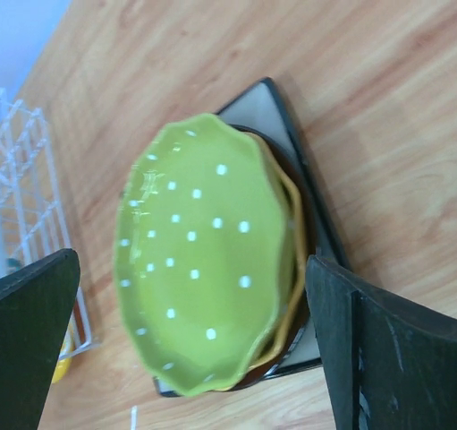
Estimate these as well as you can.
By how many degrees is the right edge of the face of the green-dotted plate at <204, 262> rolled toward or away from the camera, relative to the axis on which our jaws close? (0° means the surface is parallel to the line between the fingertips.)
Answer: toward the camera by 49°
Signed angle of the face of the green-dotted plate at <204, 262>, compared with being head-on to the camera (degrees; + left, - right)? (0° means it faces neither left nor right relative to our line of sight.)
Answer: 51
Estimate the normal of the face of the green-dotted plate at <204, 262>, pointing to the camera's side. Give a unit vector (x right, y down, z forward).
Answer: (-0.73, -0.08, -0.68)
